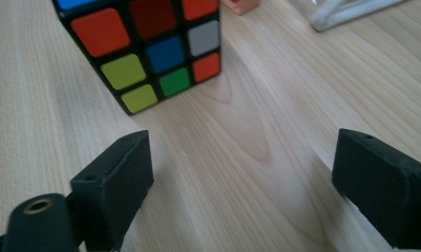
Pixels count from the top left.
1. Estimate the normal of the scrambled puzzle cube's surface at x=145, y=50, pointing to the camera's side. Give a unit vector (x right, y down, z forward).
(0.50, 0.73, -0.46)
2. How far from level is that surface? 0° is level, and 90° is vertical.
88 deg
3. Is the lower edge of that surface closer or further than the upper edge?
Further
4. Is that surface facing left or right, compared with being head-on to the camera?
Right
